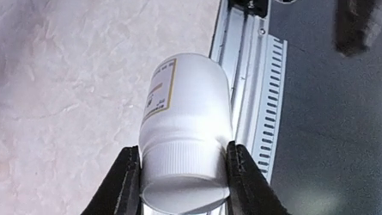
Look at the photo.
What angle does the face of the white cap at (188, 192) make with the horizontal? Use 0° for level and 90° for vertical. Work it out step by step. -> Normal (right, down, forward): x=0.05, y=0.61, z=-0.79
Up: x=0.39, y=-0.16, z=-0.91
Result: 50°
